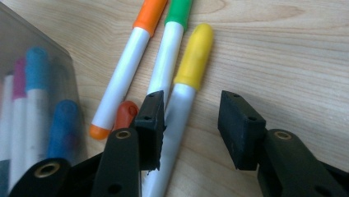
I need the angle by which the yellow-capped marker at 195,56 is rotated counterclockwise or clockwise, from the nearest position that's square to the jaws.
CW by 20°.
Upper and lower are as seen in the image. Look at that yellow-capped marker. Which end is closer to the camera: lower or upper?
Lower.
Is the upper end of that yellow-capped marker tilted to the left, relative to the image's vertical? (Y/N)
N
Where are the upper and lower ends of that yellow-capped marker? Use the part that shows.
206,23 and 186,87
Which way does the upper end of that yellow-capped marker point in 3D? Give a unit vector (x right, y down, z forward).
x=0.31, y=-0.94, z=0.16
